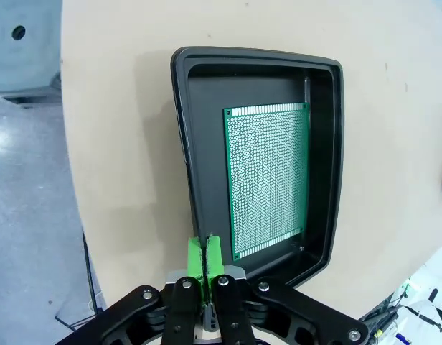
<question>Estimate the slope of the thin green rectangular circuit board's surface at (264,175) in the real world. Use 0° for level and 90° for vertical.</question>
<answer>4°</answer>
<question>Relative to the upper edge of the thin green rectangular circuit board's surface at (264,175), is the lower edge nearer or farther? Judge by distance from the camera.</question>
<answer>farther</answer>
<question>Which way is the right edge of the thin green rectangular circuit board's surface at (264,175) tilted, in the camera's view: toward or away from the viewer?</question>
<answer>away</answer>
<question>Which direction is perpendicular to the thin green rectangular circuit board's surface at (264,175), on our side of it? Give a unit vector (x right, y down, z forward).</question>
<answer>x=0.46, y=0.24, z=-0.86</answer>
